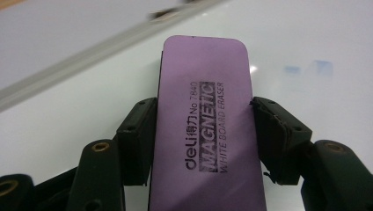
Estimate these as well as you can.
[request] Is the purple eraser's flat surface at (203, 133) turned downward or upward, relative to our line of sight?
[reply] up
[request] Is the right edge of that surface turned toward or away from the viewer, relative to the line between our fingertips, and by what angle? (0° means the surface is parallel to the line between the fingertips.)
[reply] away by 3 deg
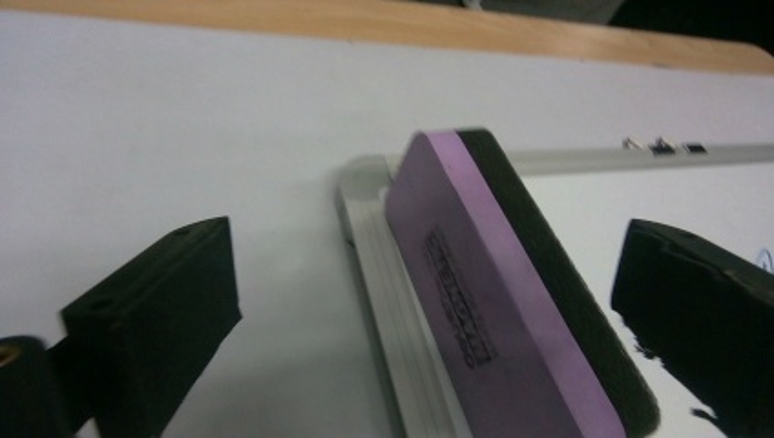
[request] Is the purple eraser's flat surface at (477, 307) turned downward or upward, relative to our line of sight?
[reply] down
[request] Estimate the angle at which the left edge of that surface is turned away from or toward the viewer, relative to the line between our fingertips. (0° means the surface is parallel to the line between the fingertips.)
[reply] away by 63 deg
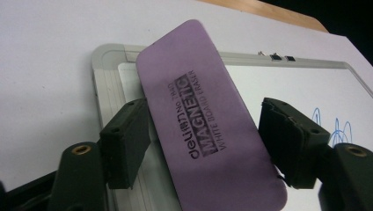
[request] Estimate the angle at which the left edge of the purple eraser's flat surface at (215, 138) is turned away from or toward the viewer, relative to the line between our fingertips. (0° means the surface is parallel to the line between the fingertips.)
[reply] away by 20 deg
